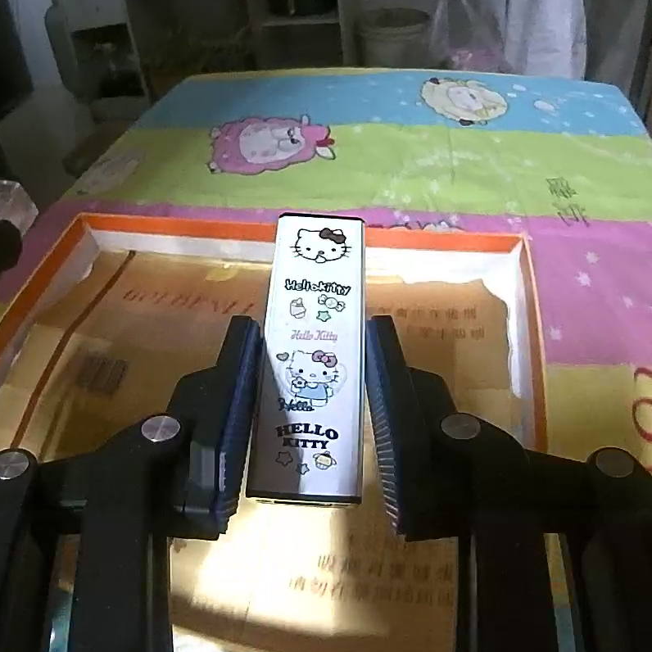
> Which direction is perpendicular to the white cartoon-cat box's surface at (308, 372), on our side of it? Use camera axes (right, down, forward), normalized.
x=-0.03, y=-0.43, z=-0.90
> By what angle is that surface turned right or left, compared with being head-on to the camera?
left by 3°
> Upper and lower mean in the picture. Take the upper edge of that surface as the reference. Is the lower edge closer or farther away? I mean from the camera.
closer
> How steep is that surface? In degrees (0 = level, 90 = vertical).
15°
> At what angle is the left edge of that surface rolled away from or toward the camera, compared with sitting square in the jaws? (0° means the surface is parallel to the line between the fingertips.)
away by 3°
